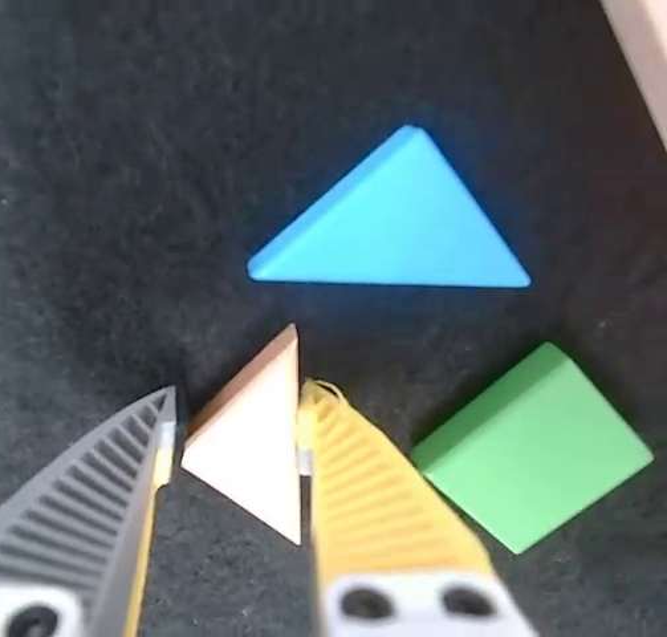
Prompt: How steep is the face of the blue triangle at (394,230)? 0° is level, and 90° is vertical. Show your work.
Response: Normal (right, down, forward): [0.24, 0.51, -0.83]
Up: [0.25, 0.43, -0.87]
Result: 5°

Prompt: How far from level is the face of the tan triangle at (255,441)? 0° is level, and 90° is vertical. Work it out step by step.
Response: Normal (right, down, forward): [0.29, 0.40, -0.87]
Up: [0.25, 0.43, -0.87]
Result: 3°

